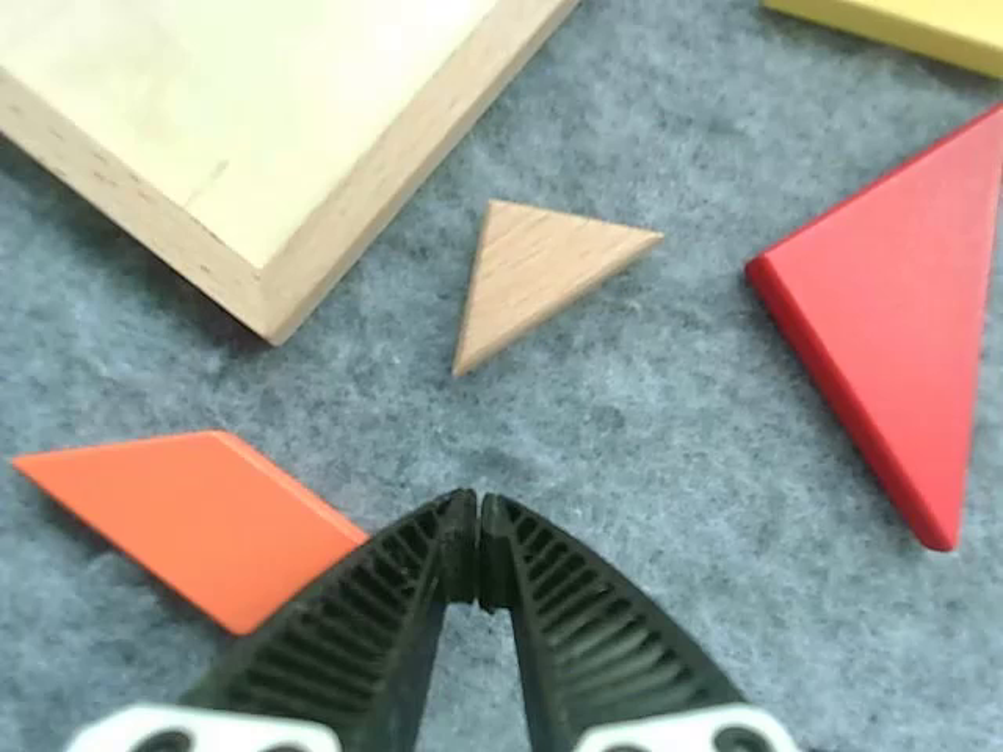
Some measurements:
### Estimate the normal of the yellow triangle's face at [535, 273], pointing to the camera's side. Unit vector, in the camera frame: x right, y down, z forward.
[0.06, -0.13, -0.99]

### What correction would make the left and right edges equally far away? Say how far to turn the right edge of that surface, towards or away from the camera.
turn it 6 deg towards the camera

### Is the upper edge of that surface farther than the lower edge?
yes

